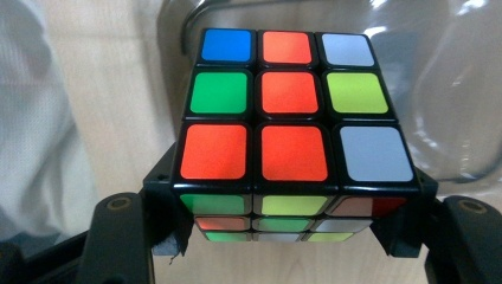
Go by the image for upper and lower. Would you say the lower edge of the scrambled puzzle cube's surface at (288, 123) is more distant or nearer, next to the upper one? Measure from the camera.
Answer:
Nearer.
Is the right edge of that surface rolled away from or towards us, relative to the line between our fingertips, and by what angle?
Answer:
0°.
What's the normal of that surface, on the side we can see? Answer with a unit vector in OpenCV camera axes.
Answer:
x=0.02, y=-0.48, z=-0.88
